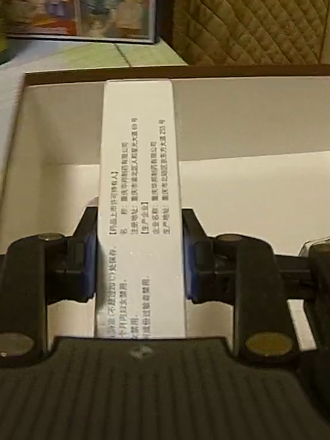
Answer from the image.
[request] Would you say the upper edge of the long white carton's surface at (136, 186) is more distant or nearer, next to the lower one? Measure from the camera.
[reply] more distant
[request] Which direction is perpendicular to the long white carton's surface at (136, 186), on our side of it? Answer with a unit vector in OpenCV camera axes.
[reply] (0.04, -0.40, -0.92)
